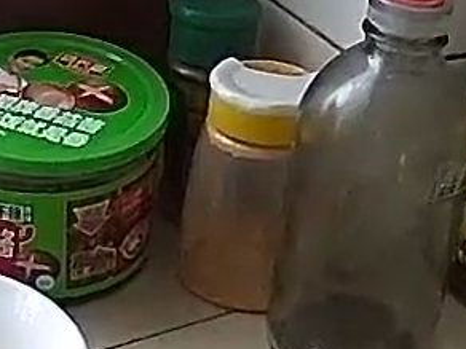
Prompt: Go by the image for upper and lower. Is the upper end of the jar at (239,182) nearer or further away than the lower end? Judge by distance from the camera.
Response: nearer

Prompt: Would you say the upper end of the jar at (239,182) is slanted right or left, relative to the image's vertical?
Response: right

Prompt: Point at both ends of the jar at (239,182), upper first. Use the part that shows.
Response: (257,58) and (221,307)

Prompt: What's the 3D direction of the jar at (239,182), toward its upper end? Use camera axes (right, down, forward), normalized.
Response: (0.13, -0.90, -0.43)

